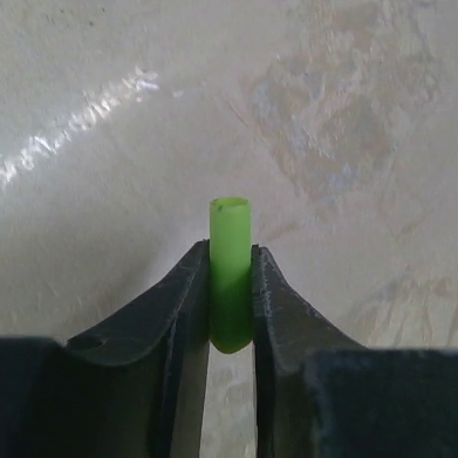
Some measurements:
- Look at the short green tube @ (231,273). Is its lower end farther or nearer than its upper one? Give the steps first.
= Ends: lower (231,353); upper (230,197)
Axis, upper to lower (right, down, forward): (0.01, 0.96, 0.28)
Result: farther
